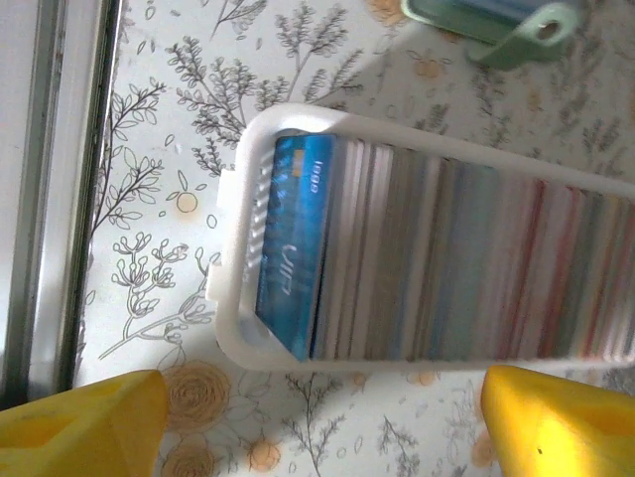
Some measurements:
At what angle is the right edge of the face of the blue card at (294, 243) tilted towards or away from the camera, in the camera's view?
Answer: 63 degrees towards
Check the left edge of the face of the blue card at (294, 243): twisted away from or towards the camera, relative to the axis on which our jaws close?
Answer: Away
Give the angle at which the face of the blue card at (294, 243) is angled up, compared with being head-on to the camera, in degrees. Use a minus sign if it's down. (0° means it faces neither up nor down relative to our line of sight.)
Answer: 5
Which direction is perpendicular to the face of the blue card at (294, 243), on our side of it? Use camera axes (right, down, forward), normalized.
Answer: (-0.86, -0.04, -0.51)
